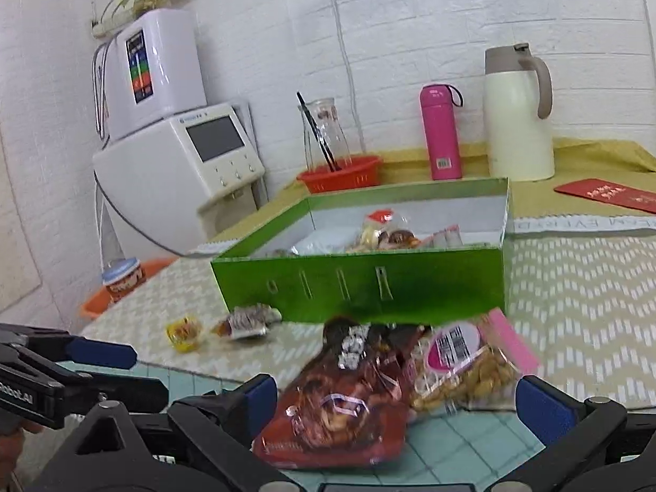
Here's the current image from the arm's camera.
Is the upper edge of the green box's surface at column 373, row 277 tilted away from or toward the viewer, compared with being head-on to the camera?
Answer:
Toward.
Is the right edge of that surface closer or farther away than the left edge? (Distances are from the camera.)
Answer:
Closer.
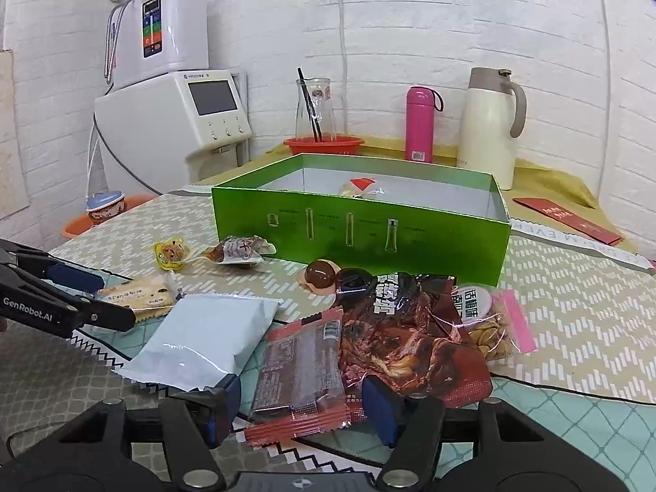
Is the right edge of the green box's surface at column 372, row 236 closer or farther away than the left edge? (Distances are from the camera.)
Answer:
Closer.
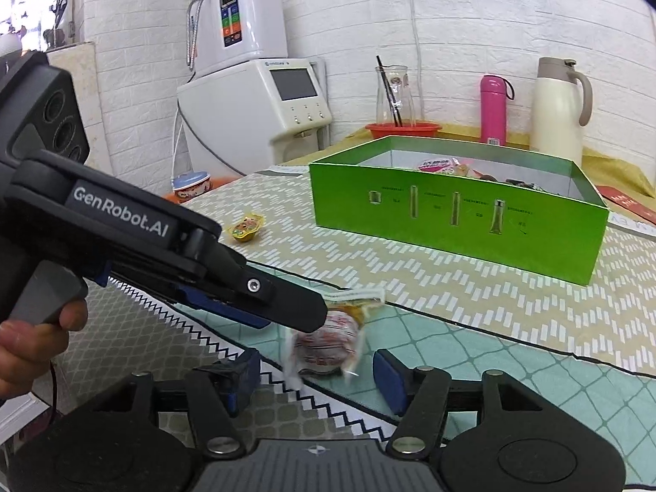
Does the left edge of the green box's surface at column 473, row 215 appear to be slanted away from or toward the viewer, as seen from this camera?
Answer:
Away.
